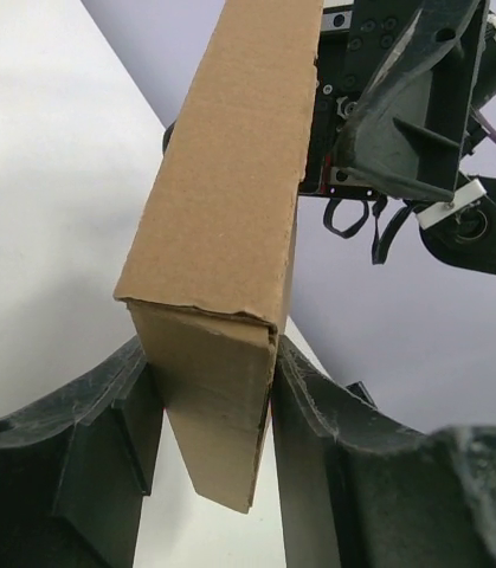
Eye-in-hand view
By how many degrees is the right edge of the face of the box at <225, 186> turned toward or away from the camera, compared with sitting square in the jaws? 2 degrees toward
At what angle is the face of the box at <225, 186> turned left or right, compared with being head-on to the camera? 4 degrees left
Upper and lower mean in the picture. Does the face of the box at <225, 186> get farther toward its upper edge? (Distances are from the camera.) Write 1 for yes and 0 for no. 1
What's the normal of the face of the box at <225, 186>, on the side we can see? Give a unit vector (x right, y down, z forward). (-0.01, -0.52, -0.85)
